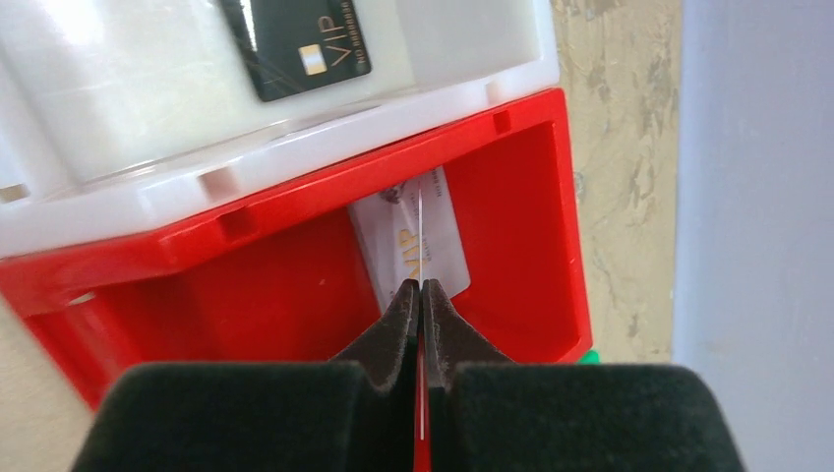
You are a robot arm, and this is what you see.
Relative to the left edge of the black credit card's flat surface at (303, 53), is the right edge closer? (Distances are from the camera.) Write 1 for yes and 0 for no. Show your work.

Normal (right, down, forward): (0.55, 0.15, -0.82)
Result: 0

